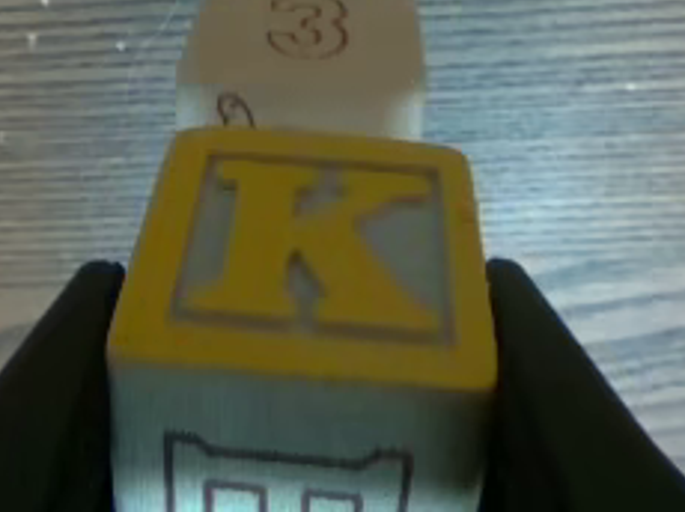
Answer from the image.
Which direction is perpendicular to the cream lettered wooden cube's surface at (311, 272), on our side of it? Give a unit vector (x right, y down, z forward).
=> x=0.05, y=-0.64, z=-0.77
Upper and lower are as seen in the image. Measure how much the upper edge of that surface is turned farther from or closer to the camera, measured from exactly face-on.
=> farther by 39 deg
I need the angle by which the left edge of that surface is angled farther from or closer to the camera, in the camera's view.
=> closer by 2 deg
